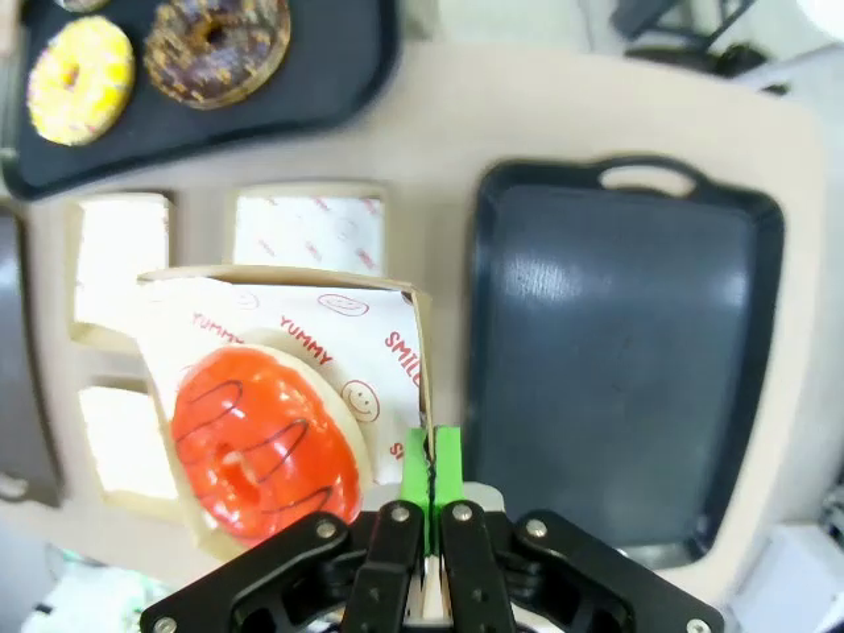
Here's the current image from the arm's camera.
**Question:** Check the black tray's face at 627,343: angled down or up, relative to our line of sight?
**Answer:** Down.

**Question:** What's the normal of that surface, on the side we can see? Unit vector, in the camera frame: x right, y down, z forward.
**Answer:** (-0.05, 0.20, -0.98)

